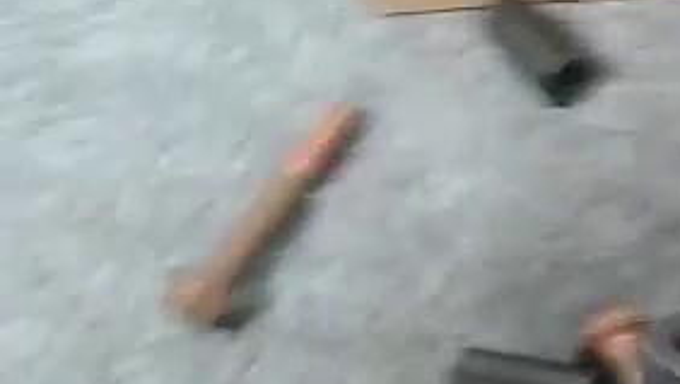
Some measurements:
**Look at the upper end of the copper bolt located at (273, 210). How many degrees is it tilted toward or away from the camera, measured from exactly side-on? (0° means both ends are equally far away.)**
Away by 19 degrees.

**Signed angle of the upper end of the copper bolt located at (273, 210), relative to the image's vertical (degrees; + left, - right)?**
-39

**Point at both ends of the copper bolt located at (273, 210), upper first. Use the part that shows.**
(357, 105) and (184, 320)

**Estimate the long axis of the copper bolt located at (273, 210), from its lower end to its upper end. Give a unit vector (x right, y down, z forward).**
(0.55, -0.76, 0.36)

